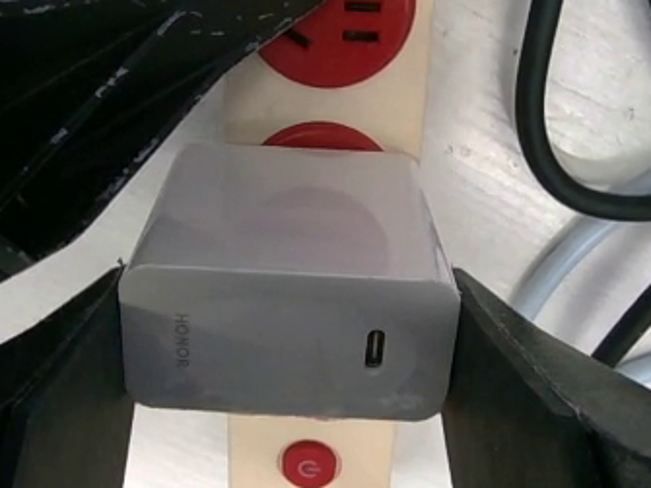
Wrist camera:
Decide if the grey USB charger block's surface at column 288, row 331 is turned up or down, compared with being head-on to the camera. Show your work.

Normal (right, down, forward): [0.00, 0.43, -0.90]
Result: Down.

